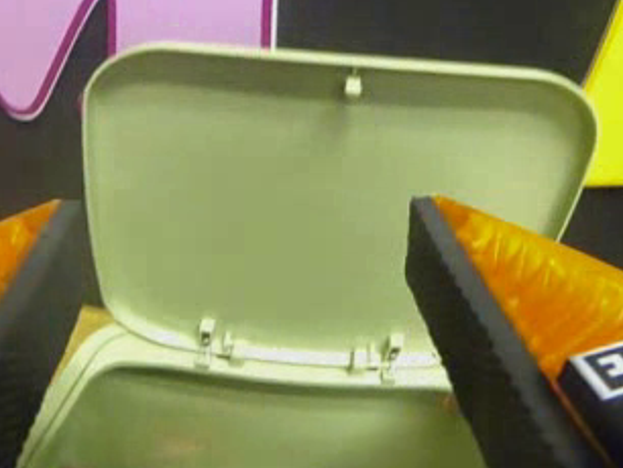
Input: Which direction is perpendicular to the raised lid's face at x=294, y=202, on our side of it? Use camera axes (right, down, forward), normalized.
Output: x=-0.04, y=0.65, z=-0.76
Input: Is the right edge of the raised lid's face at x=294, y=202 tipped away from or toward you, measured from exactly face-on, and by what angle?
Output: 5 deg toward.
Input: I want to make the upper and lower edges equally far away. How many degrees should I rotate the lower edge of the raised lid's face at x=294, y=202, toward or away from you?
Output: Turn it 37 deg toward me.
